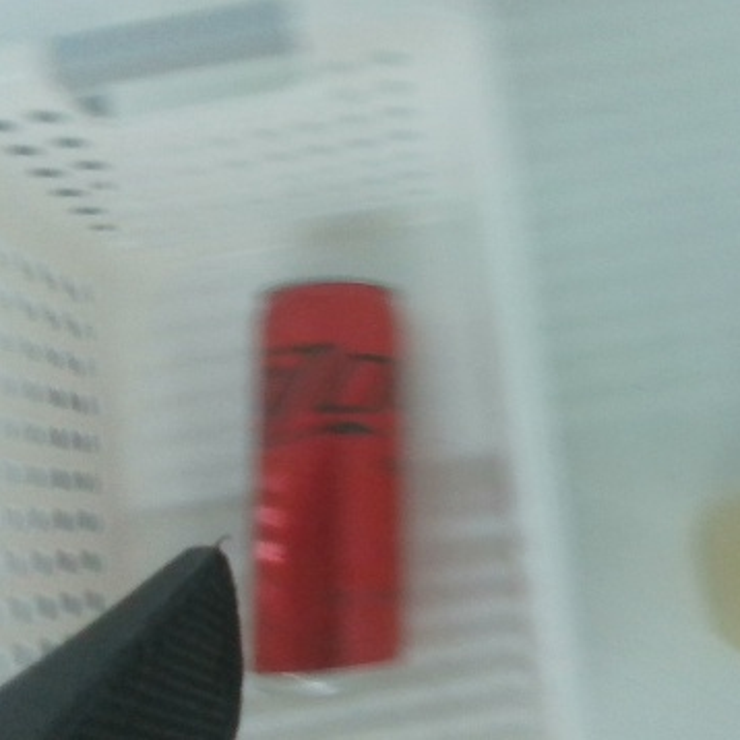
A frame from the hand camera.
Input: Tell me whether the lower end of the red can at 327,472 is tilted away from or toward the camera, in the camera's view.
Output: Toward
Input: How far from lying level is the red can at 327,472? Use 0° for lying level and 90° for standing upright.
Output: 5 degrees
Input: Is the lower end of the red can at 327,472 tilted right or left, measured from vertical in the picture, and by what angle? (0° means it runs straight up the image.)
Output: 0 degrees
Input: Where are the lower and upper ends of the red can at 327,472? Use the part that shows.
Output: 327,669 and 326,283
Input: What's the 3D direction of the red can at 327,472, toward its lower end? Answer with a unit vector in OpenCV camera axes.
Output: [0.02, 0.95, -0.30]
